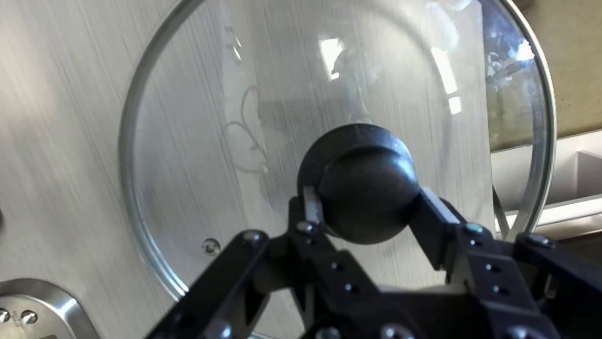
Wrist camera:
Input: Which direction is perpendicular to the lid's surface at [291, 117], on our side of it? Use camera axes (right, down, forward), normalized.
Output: [-0.01, 0.28, -0.96]
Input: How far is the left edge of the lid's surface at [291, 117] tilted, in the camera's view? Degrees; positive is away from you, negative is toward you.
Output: 2
